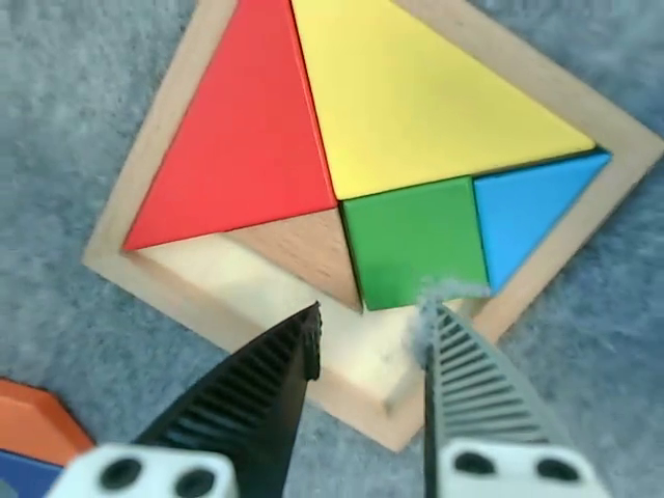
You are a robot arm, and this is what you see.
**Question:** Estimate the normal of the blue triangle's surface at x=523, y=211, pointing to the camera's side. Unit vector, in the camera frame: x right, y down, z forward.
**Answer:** (-0.12, 0.31, -0.94)

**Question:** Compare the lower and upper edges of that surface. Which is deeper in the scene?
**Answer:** Lower.

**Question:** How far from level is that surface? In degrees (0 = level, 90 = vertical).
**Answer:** 1 deg.

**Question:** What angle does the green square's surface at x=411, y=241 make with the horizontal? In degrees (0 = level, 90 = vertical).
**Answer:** 1 deg.

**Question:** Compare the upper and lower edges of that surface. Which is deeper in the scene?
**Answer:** Lower.

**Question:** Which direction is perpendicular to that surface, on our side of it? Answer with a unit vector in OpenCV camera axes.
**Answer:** (-0.13, 0.31, -0.94)

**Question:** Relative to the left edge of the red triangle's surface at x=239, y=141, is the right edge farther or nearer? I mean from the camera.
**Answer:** Nearer.

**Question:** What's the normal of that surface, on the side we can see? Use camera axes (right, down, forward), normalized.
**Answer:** (-0.14, 0.30, -0.94)

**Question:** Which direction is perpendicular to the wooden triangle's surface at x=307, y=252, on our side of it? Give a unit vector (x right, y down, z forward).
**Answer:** (-0.15, 0.32, -0.94)

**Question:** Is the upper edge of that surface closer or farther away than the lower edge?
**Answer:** Closer.

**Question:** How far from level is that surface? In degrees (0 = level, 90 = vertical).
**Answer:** 1 deg.

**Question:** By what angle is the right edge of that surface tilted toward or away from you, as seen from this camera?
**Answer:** Toward by 12 deg.

